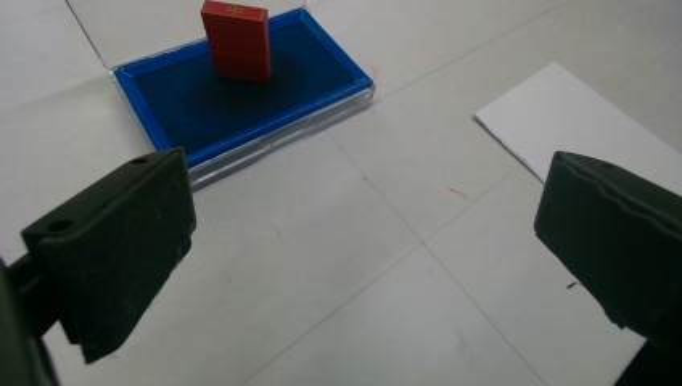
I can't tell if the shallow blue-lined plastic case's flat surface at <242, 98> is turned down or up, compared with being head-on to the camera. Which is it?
up
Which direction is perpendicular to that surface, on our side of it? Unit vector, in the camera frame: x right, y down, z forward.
(0.11, -0.48, -0.87)
